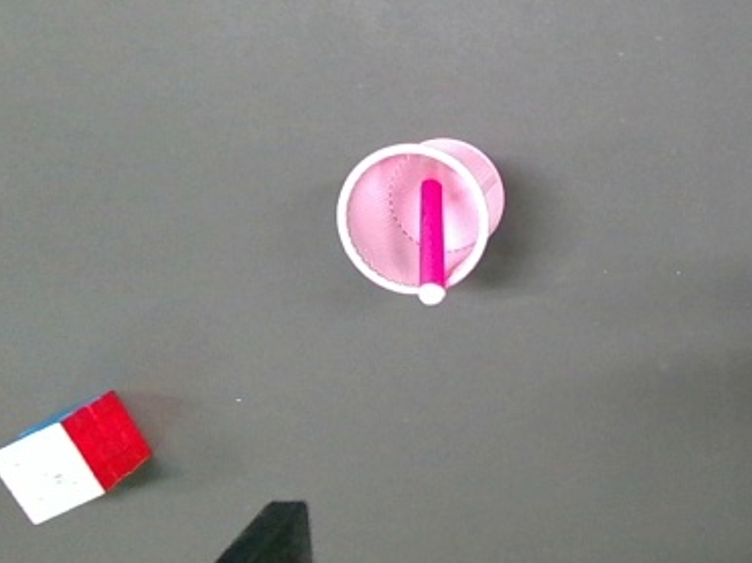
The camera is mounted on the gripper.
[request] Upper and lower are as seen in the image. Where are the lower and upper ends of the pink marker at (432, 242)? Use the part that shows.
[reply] (433, 304) and (431, 179)
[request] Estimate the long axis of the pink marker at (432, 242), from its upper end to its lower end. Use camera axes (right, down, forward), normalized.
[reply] (-0.03, 0.77, -0.64)
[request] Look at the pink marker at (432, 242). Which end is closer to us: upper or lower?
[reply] Lower.
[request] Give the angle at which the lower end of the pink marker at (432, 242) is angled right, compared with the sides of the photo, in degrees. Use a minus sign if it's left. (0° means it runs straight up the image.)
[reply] 1
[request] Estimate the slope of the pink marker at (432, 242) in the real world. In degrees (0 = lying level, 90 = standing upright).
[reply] 52 degrees.
